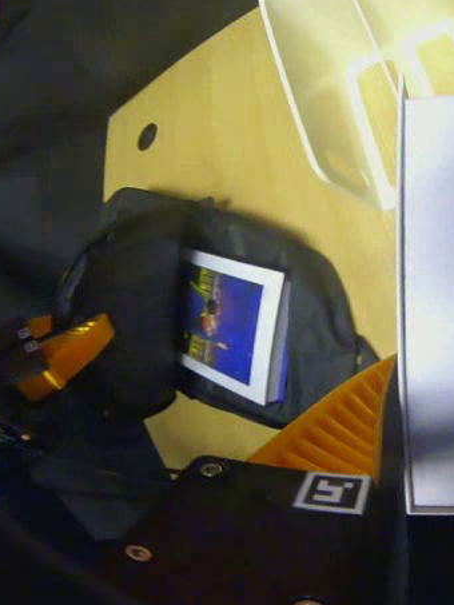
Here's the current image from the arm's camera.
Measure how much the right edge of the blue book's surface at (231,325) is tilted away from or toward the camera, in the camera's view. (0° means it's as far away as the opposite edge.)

45° toward

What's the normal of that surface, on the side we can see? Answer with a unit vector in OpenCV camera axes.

x=-0.71, y=0.00, z=-0.70

